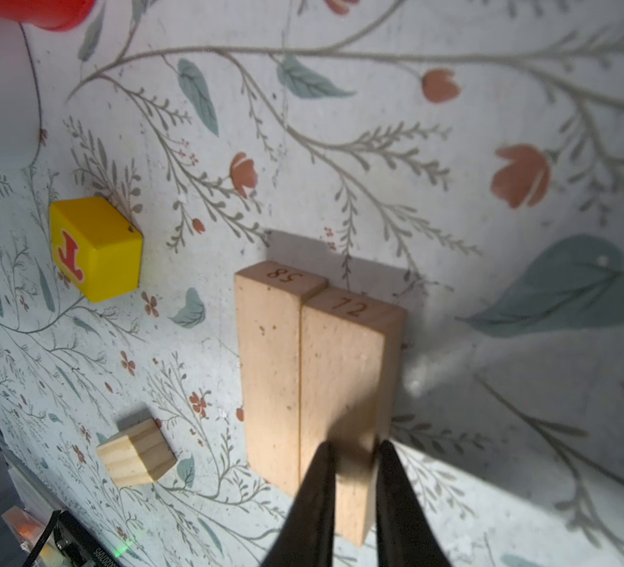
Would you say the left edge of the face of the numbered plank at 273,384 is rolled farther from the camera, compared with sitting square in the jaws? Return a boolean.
True
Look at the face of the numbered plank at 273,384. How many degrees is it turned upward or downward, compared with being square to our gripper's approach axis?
8° up.
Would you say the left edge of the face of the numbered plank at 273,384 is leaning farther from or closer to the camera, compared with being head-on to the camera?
Farther.
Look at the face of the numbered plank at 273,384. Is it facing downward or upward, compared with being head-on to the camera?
Down.
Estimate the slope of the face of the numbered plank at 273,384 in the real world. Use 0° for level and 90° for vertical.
1°.
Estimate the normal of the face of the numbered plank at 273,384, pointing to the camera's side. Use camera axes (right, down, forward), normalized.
(-0.59, 0.31, -0.75)
